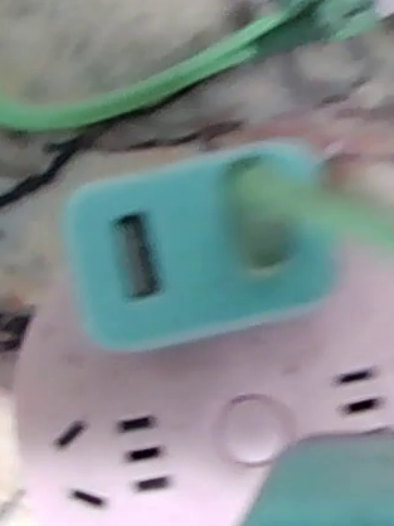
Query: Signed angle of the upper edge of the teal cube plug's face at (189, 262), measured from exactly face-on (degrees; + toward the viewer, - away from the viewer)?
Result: 1
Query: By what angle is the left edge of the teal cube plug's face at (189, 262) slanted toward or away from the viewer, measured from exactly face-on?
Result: 4 deg away
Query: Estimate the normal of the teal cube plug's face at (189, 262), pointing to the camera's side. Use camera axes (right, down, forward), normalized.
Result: x=-0.05, y=0.01, z=-1.00
